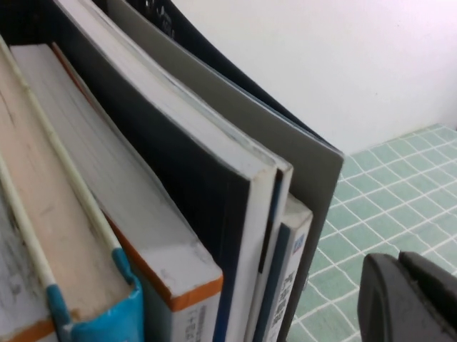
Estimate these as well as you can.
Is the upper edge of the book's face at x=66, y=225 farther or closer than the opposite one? farther
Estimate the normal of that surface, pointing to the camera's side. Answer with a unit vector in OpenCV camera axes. [0.20, -0.81, -0.55]
